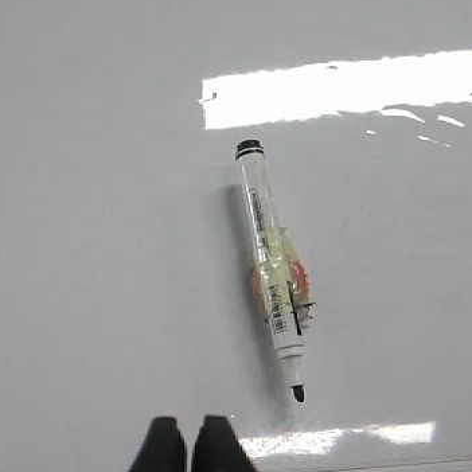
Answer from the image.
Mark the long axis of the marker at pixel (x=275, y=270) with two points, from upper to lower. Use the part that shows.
(x=248, y=140) and (x=304, y=401)
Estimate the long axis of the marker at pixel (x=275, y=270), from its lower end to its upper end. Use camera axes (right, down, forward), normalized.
[-0.19, -0.93, 0.30]
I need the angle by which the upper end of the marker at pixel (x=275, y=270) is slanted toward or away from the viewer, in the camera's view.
Away by 15°.
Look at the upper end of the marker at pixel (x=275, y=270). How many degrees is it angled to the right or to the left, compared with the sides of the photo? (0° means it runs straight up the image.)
Left by 12°.
